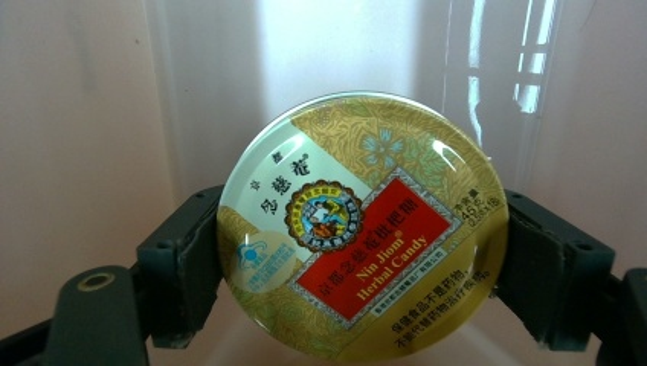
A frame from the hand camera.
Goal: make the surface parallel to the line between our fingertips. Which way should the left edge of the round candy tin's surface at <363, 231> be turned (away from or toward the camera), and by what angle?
0 degrees
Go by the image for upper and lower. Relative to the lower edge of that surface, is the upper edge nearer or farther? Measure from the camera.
nearer
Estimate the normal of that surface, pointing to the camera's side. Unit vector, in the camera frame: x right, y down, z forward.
[0.00, 0.24, -0.97]
